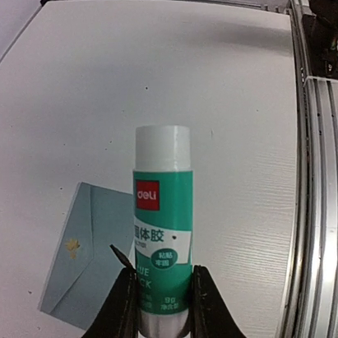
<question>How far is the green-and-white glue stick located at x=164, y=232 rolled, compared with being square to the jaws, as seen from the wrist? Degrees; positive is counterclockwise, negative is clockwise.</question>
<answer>-1</answer>
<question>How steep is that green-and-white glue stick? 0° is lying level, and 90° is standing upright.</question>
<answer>26°</answer>
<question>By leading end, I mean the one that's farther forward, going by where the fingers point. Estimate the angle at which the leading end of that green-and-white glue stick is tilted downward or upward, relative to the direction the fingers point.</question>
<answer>Up by 60°</answer>
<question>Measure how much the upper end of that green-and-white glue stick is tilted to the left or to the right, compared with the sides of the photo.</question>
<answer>0°</answer>
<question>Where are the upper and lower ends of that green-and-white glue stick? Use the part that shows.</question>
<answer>x=165, y=126 and x=163, y=337</answer>
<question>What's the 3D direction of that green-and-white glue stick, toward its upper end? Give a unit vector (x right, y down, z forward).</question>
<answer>x=0.01, y=-1.00, z=-0.03</answer>
